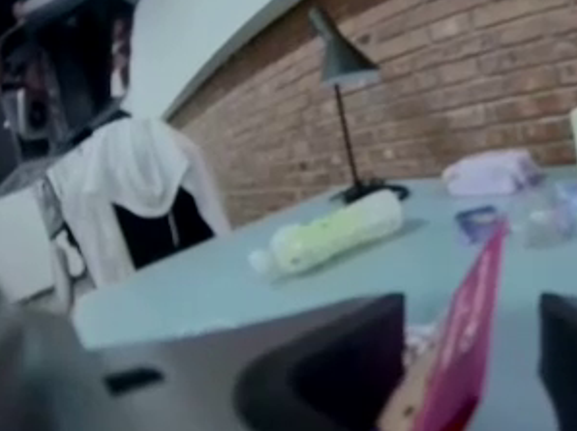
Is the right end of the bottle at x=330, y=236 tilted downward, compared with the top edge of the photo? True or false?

false

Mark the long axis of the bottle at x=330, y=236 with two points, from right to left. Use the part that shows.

x=401, y=204 and x=253, y=268

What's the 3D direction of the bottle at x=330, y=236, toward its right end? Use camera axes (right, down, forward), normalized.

x=0.93, y=-0.36, z=0.07

